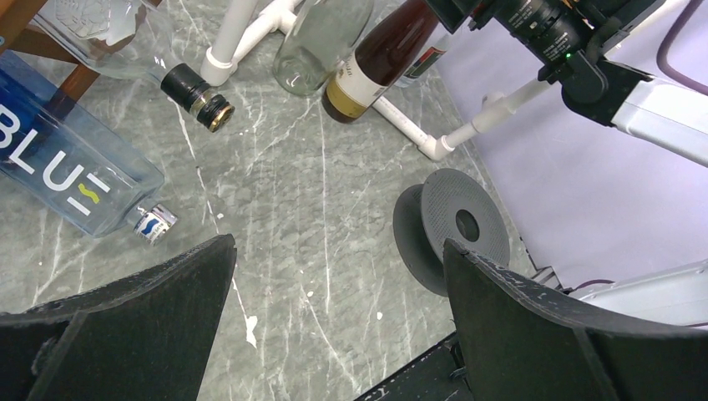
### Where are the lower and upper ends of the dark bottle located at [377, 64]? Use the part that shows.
[330, 115] and [429, 7]

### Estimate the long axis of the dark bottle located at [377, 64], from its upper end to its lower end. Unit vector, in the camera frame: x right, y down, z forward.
(-0.61, 0.47, 0.64)

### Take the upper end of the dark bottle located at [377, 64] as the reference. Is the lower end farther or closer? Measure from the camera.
farther

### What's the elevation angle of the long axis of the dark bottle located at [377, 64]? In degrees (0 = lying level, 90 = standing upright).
81 degrees

